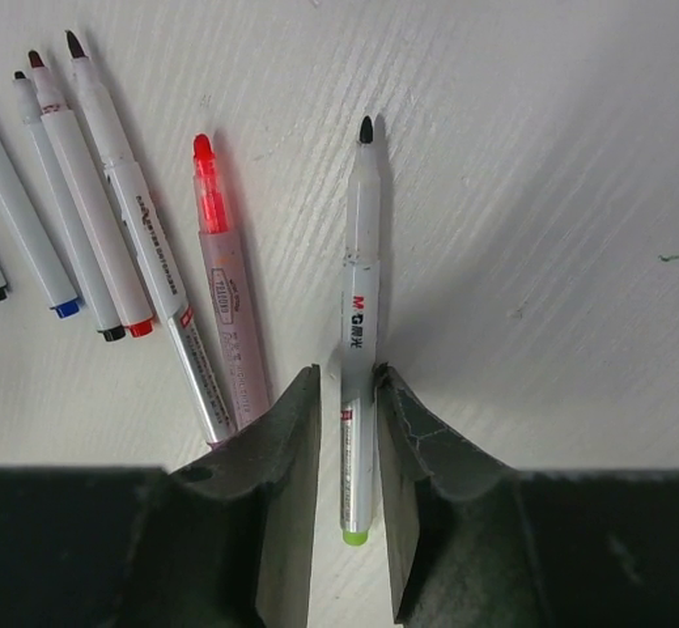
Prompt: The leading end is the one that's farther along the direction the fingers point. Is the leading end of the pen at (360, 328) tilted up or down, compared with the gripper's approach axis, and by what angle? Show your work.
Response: Ends: upper (366, 117); lower (354, 545)
Axis, lower to upper (right, down, forward): x=0.01, y=-0.95, z=-0.32
Fingers: x=0.02, y=-0.77, z=0.63
Result: up by 58°

